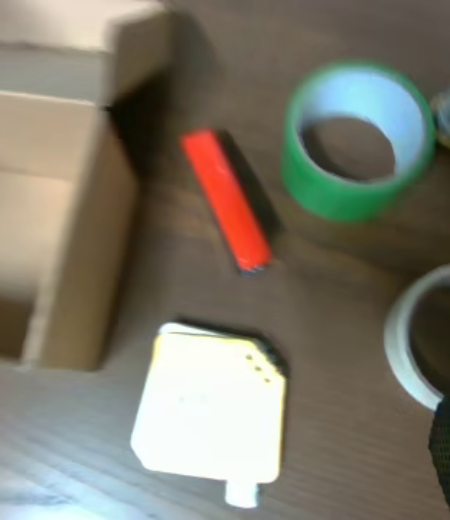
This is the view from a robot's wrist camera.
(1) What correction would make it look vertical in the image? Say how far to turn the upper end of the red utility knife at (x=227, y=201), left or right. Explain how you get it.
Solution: Ends: upper (x=195, y=130); lower (x=259, y=269)
Result: turn it 25 degrees right
